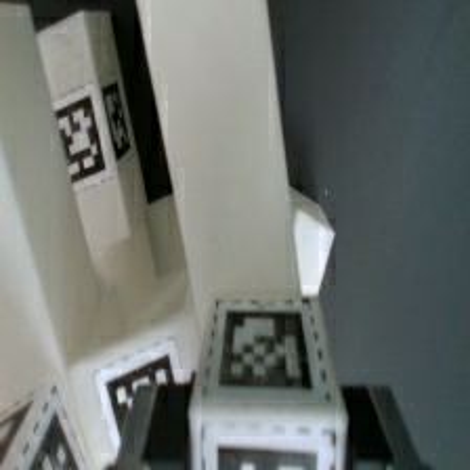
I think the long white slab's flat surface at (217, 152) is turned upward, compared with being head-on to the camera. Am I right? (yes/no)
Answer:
No
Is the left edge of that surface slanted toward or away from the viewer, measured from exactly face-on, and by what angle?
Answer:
0 degrees
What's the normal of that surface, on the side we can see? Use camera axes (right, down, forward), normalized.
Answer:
(0.05, 0.32, -0.95)
